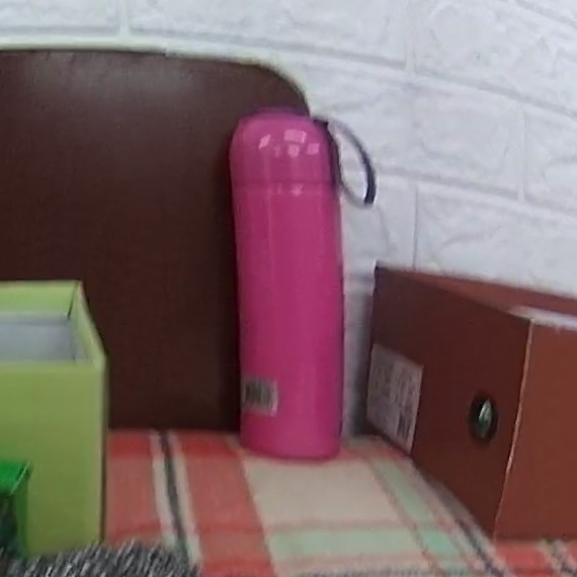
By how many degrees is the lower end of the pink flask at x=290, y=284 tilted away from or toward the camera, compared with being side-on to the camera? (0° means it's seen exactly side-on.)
2° away
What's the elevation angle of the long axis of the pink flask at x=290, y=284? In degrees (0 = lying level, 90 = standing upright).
80°
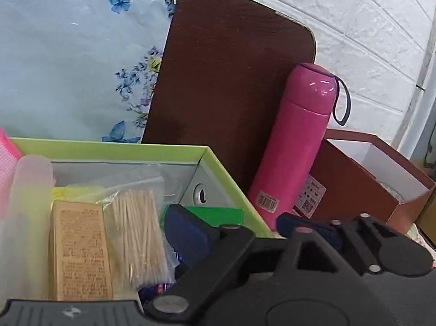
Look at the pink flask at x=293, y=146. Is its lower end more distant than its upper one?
yes
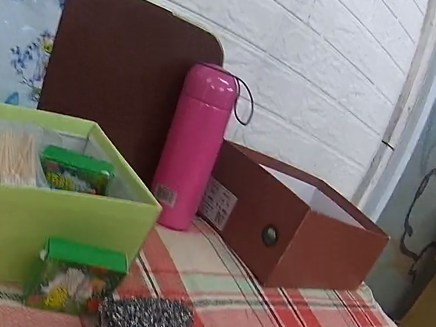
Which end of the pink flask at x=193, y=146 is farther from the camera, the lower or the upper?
lower
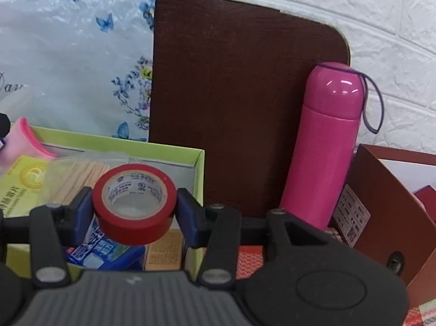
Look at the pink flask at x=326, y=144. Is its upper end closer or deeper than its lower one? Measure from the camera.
closer
